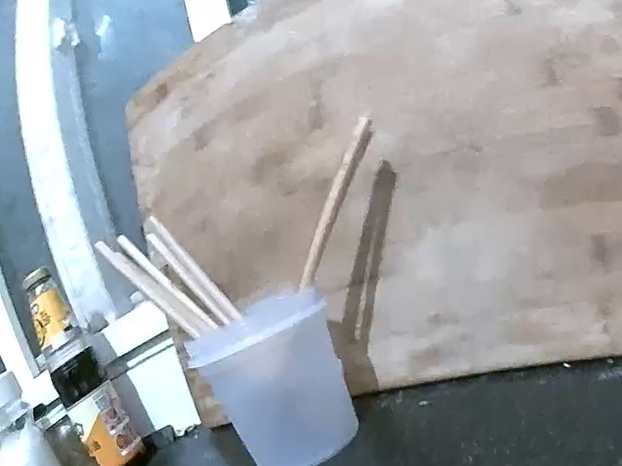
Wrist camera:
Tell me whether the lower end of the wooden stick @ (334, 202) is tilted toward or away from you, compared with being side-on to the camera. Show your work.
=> Ends: lower (303, 290); upper (370, 116)
Axis, upper to lower (right, down, forward): [-0.29, 0.93, -0.21]
Result: Toward
